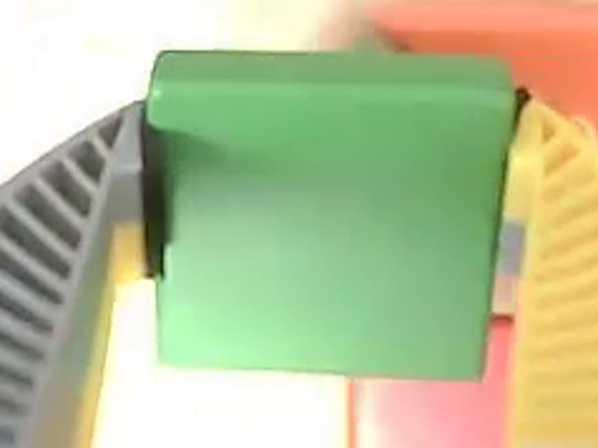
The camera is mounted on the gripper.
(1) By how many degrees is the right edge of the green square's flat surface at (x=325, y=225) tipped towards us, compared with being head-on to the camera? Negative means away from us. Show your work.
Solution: Normal (right, down, forward): (-0.04, 0.55, -0.84)
Result: 1
